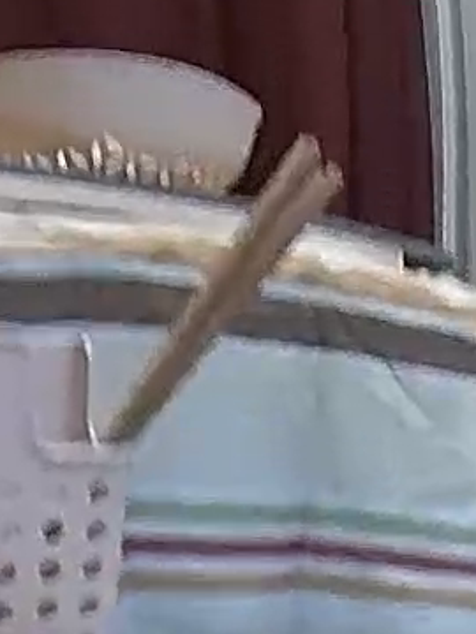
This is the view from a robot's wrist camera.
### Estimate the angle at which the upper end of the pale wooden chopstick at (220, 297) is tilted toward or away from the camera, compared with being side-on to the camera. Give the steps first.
Ends: upper (328, 149); lower (110, 447)
Axis, lower to upper (right, down, forward): x=0.60, y=-0.80, z=0.06
Result: 4 deg away from the camera.

